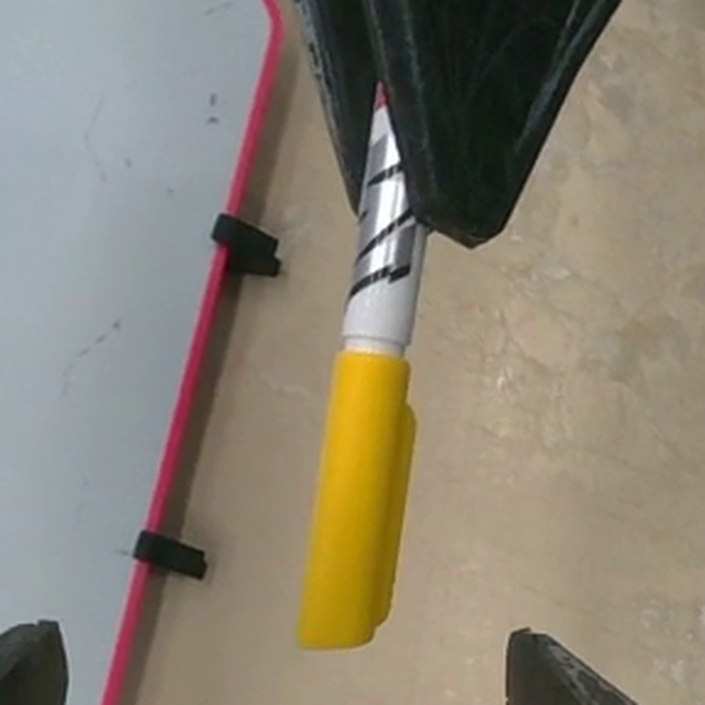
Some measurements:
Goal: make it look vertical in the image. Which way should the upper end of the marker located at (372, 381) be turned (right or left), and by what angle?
Turn it 5° left.
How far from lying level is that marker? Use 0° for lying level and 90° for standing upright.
12°.
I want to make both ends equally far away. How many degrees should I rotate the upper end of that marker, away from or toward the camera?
Turn it 6° toward the camera.
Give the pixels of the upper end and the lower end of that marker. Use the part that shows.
(398, 98) and (347, 651)
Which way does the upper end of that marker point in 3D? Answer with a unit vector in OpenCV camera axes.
(0.09, -0.99, 0.12)
